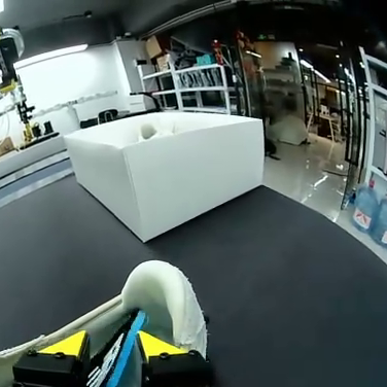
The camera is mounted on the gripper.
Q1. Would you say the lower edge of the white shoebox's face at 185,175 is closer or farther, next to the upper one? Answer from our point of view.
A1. Farther

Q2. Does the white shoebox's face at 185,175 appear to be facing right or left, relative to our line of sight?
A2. Right

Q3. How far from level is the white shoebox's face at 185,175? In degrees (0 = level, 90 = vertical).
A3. 87°

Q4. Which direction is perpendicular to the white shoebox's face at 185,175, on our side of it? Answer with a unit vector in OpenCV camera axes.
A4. [0.66, 0.36, -0.66]

